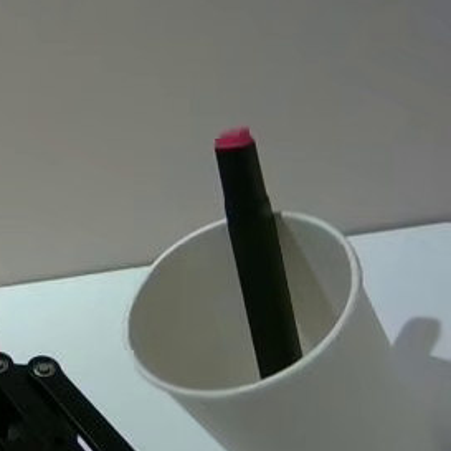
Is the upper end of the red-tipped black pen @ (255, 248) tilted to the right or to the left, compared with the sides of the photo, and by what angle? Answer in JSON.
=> {"direction": "left", "degrees": 12}
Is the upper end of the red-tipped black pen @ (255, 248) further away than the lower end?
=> No.
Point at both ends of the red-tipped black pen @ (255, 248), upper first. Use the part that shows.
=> (231, 130) and (282, 377)
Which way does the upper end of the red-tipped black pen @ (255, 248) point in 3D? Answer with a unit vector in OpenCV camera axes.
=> x=-0.15, y=-0.95, z=-0.26
